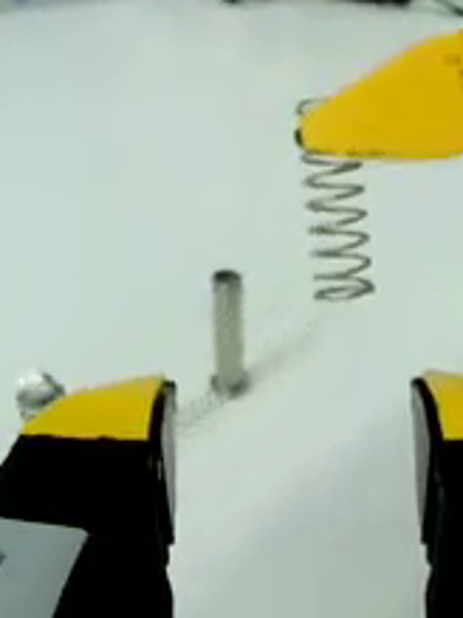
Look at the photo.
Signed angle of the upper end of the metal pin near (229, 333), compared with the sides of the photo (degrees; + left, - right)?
1
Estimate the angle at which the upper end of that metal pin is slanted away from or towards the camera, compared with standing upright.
1 deg away.
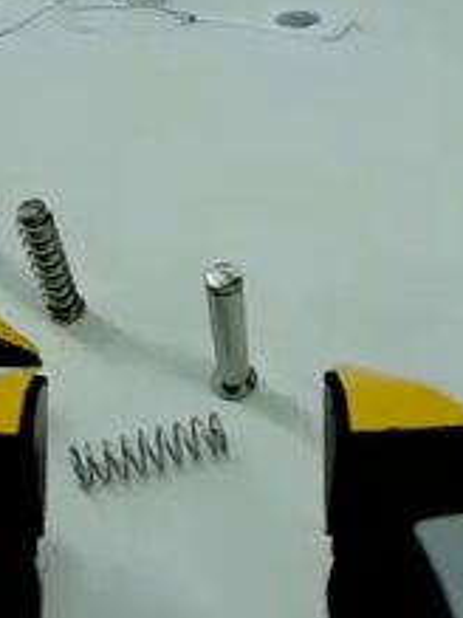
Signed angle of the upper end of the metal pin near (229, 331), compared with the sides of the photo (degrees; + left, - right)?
6
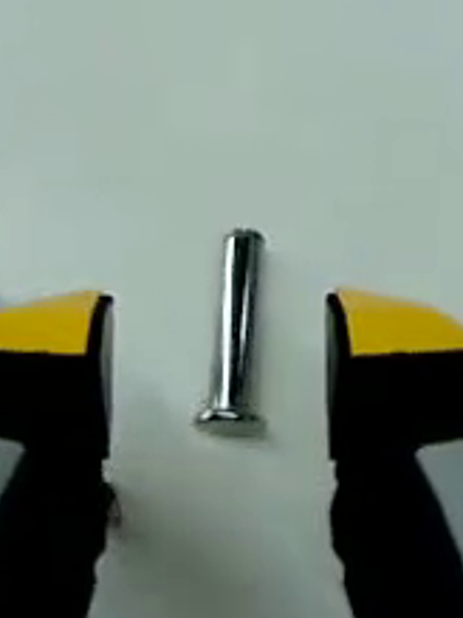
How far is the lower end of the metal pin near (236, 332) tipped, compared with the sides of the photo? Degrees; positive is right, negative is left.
-6
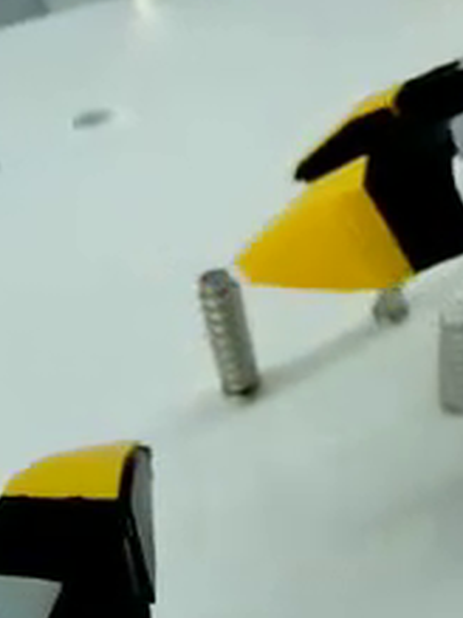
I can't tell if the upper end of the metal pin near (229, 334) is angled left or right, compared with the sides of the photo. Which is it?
Left.
